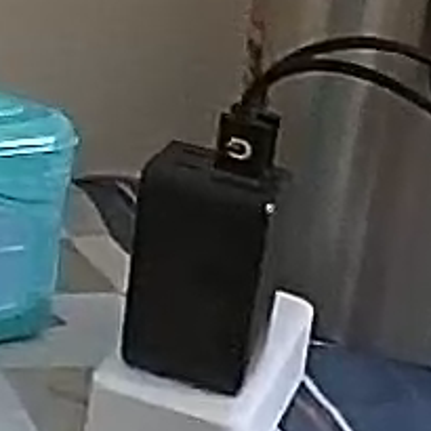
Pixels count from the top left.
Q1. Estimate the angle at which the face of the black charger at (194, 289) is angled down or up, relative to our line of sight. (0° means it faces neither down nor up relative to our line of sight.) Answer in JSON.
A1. {"direction": "down", "degrees": 21}

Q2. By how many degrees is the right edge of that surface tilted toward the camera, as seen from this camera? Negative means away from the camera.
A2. 15

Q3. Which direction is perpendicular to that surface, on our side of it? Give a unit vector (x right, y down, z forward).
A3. x=-0.22, y=0.30, z=-0.93

